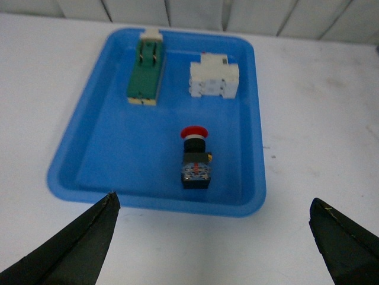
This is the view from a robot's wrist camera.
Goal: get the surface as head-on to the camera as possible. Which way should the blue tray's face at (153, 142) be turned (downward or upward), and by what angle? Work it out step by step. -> Normal (right, down, forward): [0.03, -0.54, -0.84]
Result: turn it 33 deg down
